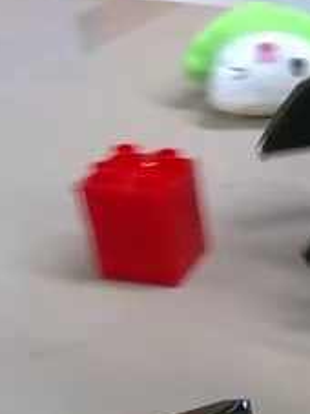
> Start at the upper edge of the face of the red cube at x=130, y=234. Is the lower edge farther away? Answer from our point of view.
yes
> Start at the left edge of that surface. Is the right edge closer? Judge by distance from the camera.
yes
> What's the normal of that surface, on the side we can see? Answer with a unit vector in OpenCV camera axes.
x=-0.41, y=0.48, z=-0.78
